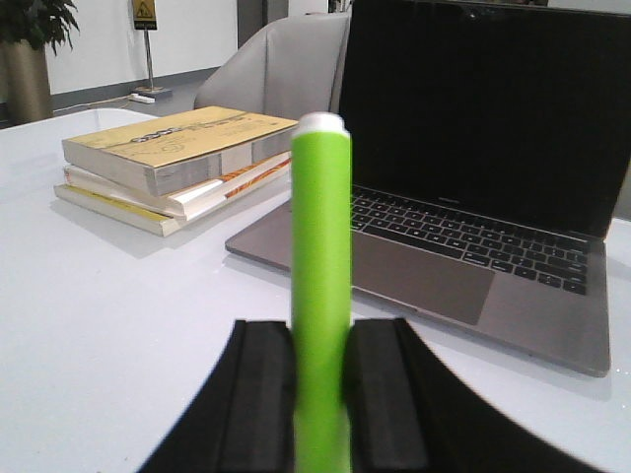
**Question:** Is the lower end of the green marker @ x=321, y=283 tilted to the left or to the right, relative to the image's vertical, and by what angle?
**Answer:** left by 1°

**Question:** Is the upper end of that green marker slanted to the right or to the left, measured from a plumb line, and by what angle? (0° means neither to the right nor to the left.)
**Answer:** left by 2°

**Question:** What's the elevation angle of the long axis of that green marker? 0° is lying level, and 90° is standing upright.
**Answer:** 61°

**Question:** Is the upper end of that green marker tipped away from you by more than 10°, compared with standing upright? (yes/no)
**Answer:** yes

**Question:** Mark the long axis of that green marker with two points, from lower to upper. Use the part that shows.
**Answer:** x=317, y=472 and x=325, y=112

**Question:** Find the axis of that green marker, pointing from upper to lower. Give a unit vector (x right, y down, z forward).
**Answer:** [-0.02, 1.00, 0.01]

